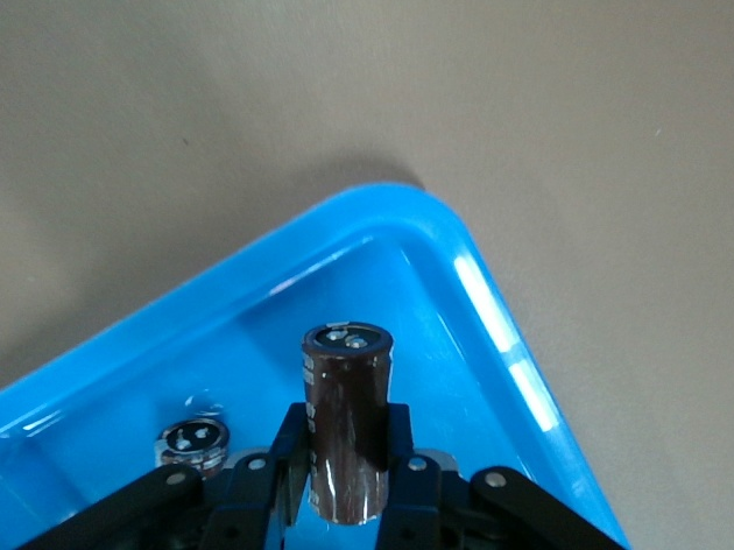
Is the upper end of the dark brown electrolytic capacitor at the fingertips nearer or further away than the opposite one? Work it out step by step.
Ends: upper (x=349, y=323); lower (x=347, y=524)
Axis, lower to upper (right, down, forward): (0.02, -0.98, -0.19)
Result: Nearer
